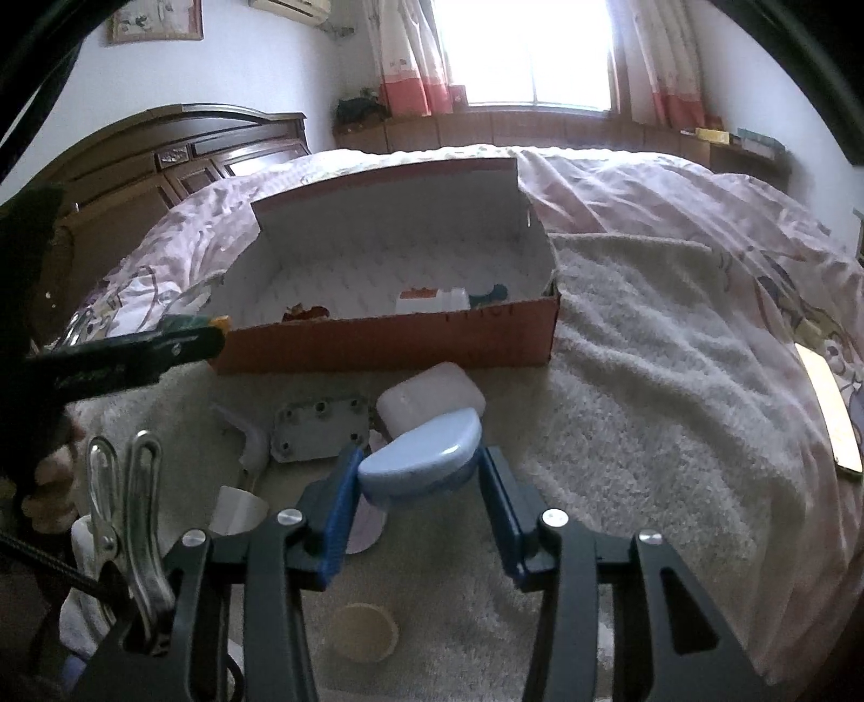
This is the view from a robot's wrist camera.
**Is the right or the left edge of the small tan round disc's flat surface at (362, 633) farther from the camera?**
the left edge

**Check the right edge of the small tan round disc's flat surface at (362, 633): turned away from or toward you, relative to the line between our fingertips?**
toward me

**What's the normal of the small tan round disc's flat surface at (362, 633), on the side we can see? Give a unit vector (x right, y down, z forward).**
[-0.14, -0.66, -0.74]

